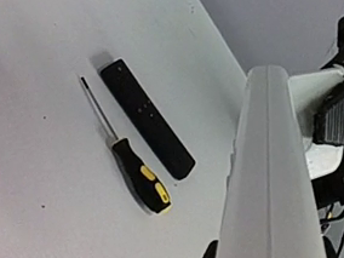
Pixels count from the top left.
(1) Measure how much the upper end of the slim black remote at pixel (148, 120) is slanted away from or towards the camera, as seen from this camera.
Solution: Towards by 5°.
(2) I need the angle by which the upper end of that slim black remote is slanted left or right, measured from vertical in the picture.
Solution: Left by 36°.
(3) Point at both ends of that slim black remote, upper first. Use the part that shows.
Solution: (109, 64) and (188, 174)
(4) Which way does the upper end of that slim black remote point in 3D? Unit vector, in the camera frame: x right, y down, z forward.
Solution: x=-0.58, y=-0.80, z=-0.14
